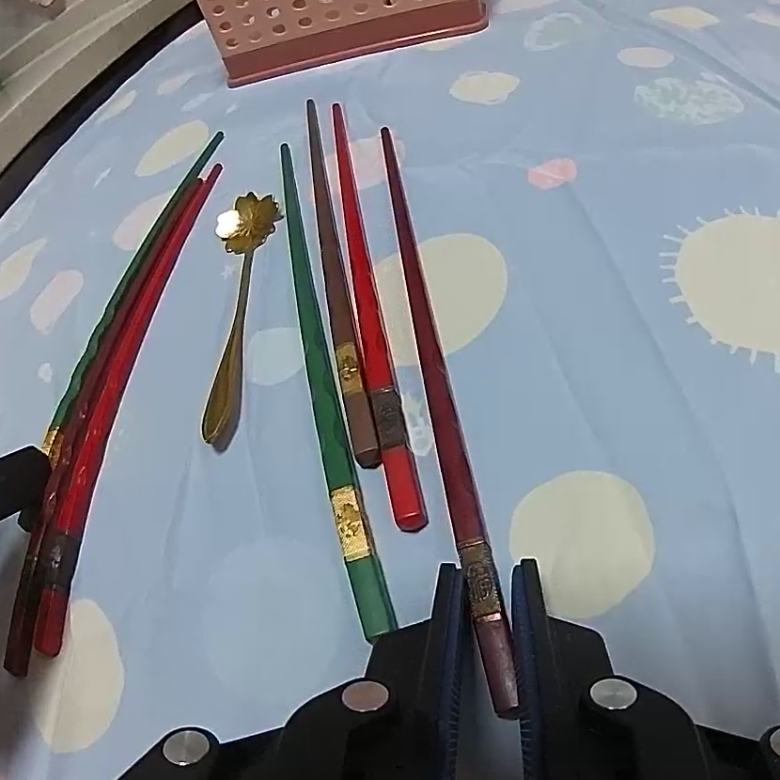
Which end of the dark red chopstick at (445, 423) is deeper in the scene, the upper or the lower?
The upper end.
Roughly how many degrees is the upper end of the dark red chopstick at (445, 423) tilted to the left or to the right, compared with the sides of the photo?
12° to the left.
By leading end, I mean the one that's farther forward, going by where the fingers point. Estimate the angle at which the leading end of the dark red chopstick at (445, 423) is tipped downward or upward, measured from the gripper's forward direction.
42° upward.
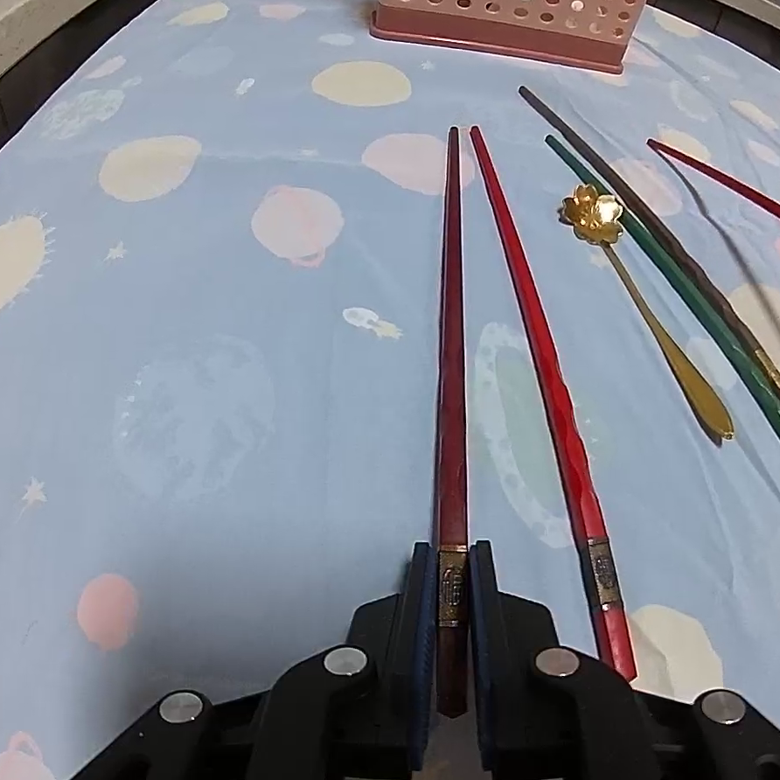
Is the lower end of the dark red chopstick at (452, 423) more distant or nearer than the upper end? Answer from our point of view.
Nearer.
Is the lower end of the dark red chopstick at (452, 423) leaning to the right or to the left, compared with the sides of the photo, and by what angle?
0°.
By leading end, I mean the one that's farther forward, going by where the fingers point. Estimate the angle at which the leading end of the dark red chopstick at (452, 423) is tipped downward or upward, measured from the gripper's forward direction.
42° upward.
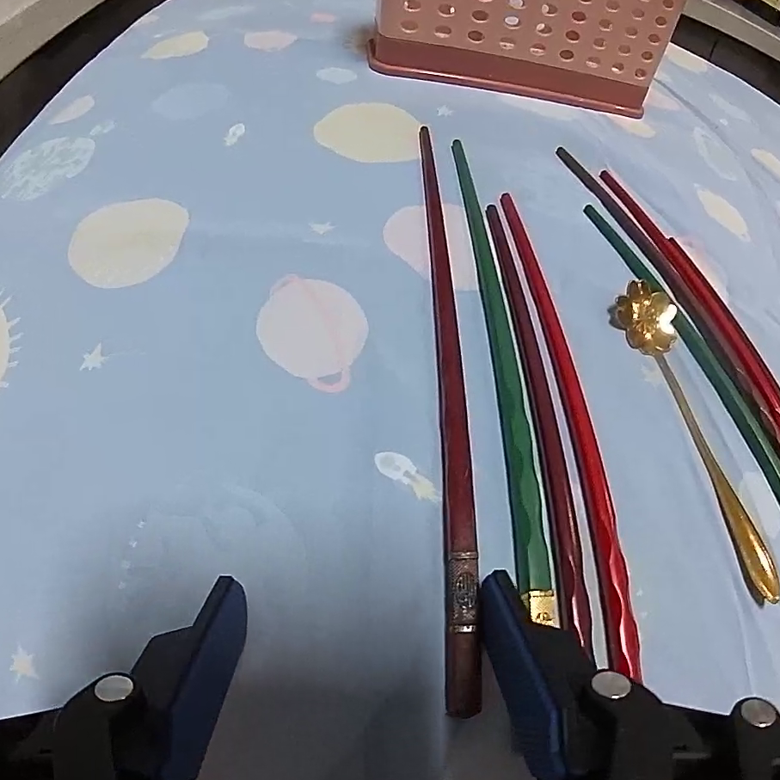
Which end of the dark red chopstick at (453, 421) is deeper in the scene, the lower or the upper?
The upper end.
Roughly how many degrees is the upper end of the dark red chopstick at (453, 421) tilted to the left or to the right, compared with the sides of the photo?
4° to the left.
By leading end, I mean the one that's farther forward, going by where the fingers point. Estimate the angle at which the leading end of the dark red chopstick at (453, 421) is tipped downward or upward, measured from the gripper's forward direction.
48° upward.
